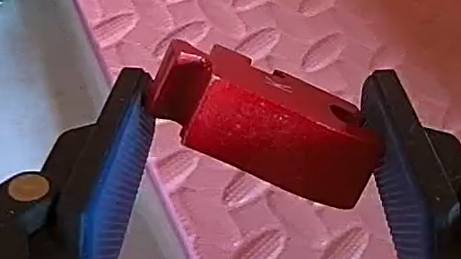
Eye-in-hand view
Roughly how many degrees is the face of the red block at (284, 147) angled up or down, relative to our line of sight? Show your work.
Normal (right, down, forward): [-0.15, 0.43, -0.89]
Result: down by 27°

